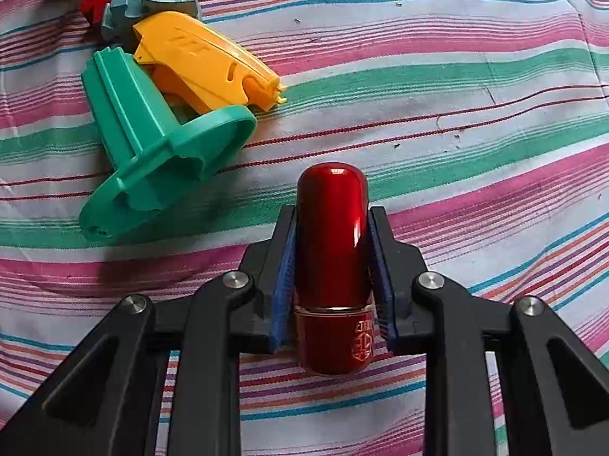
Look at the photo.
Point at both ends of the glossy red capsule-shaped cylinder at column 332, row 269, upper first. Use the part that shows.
column 330, row 162 and column 334, row 374
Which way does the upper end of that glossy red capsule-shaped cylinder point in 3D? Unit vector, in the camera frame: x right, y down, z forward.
[0.00, -0.99, 0.12]
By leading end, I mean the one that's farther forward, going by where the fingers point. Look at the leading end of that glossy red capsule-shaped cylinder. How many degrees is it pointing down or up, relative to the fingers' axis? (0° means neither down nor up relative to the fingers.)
Up by 51°.
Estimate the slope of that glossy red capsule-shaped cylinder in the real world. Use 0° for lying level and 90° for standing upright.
3°.
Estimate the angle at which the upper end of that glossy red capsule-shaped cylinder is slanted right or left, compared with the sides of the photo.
Left by 1°.
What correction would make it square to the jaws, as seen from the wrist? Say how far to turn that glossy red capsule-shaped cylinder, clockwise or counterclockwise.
Turn it clockwise by 1°.
